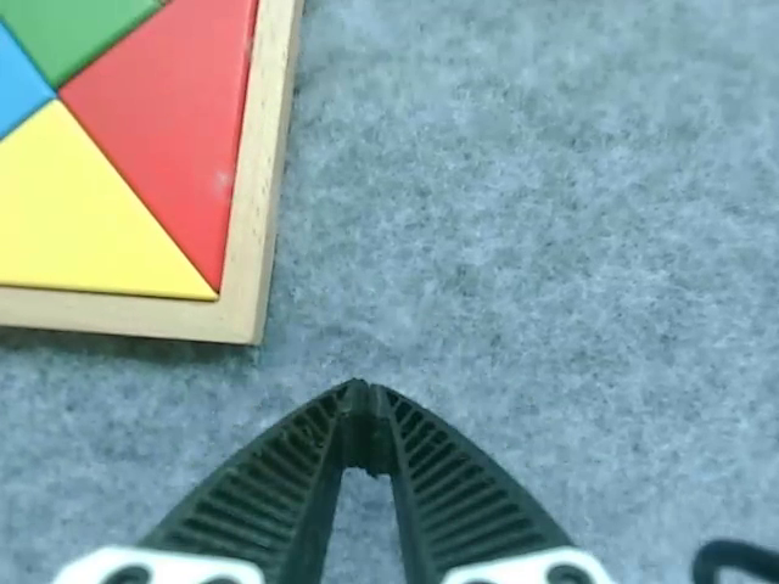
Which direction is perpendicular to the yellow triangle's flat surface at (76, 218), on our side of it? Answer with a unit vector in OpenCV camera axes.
x=-0.06, y=-0.13, z=-0.99
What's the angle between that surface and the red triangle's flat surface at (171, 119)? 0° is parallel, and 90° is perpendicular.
1 deg
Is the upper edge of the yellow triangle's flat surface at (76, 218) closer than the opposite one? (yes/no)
No
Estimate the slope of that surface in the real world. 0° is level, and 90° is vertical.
1 deg
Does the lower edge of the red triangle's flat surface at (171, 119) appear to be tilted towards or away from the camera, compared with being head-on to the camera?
Towards the camera
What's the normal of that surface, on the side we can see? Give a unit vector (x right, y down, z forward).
x=-0.04, y=-0.14, z=-0.99
